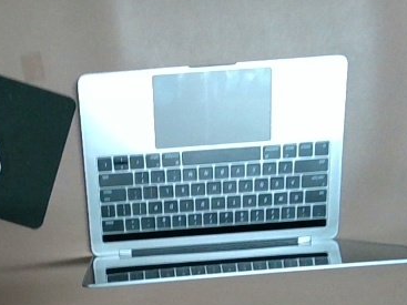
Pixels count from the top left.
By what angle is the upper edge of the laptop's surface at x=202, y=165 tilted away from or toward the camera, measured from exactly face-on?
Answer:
toward by 4 deg
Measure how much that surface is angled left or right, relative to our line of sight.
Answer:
right by 14 deg
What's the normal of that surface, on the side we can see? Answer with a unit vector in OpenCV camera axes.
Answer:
(0.24, 0.04, -0.97)
